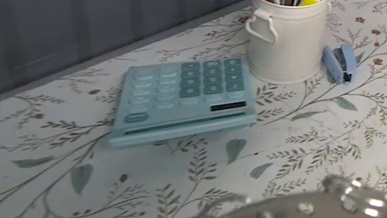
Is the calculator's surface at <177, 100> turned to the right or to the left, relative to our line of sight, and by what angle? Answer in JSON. {"direction": "left", "degrees": 8}
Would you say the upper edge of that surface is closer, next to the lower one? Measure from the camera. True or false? False
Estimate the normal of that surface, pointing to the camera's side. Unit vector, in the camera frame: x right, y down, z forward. (-0.07, -0.80, -0.59)
